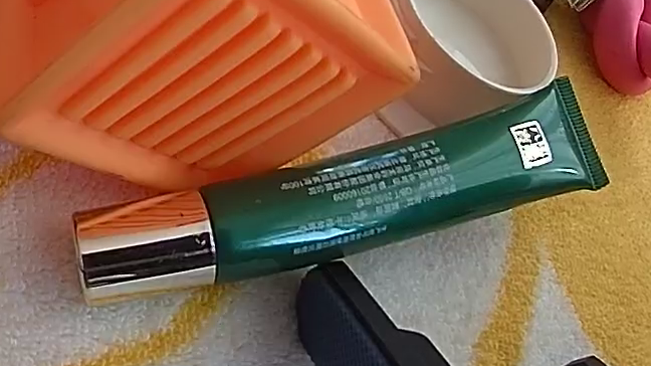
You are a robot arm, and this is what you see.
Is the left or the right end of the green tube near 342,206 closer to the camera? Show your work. Ends: left 76,261; right 596,127
Axis, right to left (right, down, forward): [-0.90, 0.19, -0.39]
Result: left
